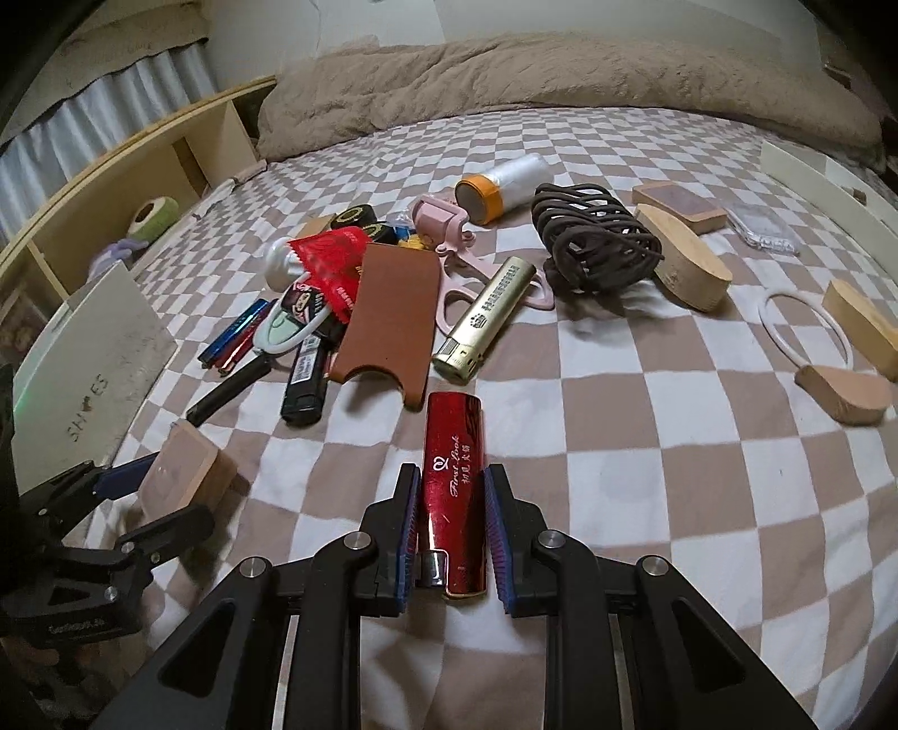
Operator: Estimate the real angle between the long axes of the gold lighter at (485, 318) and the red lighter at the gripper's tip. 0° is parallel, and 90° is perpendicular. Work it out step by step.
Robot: Ends: upper (525, 259); lower (445, 377)
Axis, lower to upper (right, down, forward): x=0.51, y=-0.76, z=0.40
Other ends: upper (456, 392); lower (450, 598)
Other axis, lower to upper: x=0.03, y=-0.81, z=0.59
Result: 30°
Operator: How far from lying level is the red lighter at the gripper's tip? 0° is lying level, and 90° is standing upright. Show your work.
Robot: Ends: lower (450, 598); upper (456, 392)
Axis, upper to lower (right, down, forward): x=-0.03, y=0.81, z=-0.59
Up: x=-0.24, y=-0.64, z=-0.73
Result: 5°
